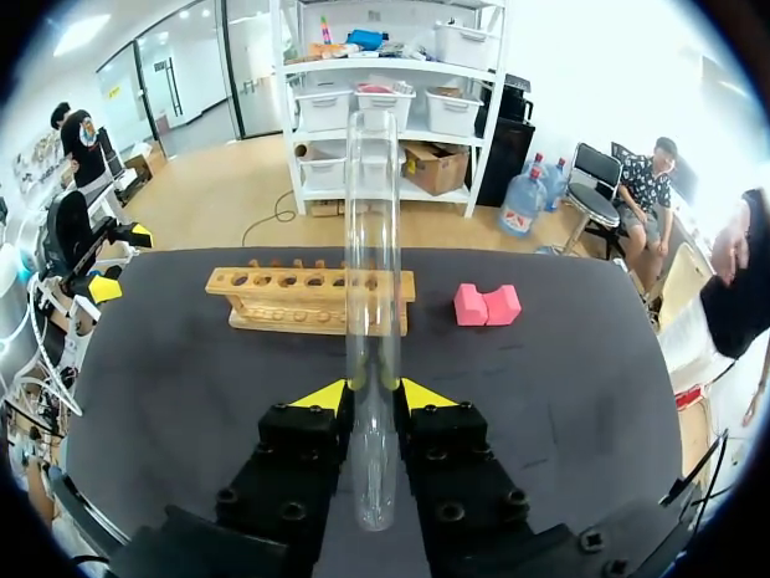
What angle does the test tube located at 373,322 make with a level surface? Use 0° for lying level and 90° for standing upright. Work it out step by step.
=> Ends: lower 375,530; upper 375,111
Axis, upper to lower (right, down, forward): (0.00, 1.00, -0.05)
Up: (0.05, -0.60, -0.80)
Result: 34°
